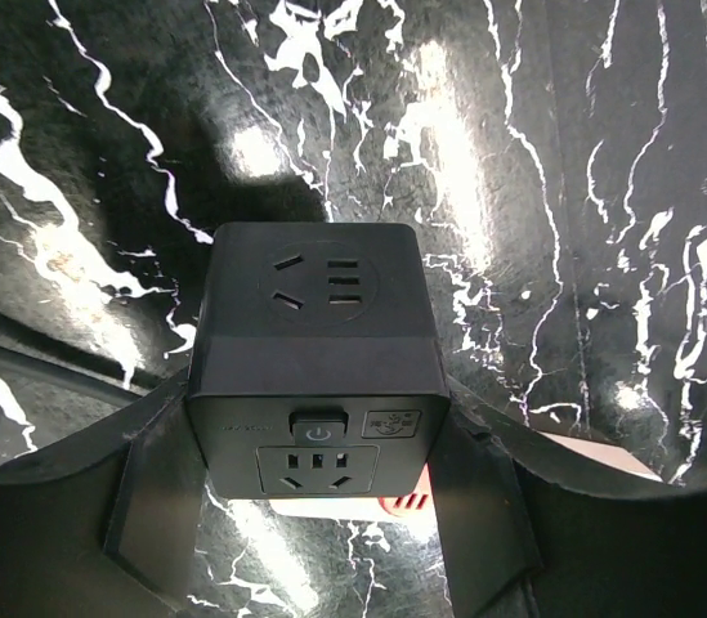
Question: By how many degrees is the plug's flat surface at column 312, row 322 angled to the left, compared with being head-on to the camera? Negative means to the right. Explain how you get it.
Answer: Normal (right, down, forward): (0.08, -0.64, -0.77)
Result: -1

